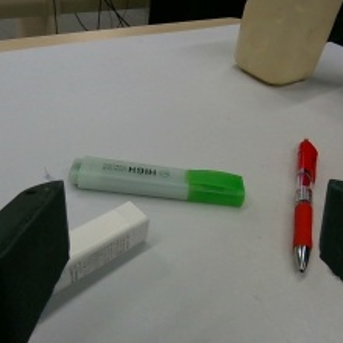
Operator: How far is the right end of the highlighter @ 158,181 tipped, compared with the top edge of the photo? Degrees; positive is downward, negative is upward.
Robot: 7
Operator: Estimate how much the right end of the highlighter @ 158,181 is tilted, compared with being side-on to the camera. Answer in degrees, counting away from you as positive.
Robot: 1
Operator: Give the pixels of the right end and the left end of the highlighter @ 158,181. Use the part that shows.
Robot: 245,191 and 69,171
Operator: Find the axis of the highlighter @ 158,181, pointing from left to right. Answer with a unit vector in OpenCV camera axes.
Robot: (0.99, 0.12, 0.06)
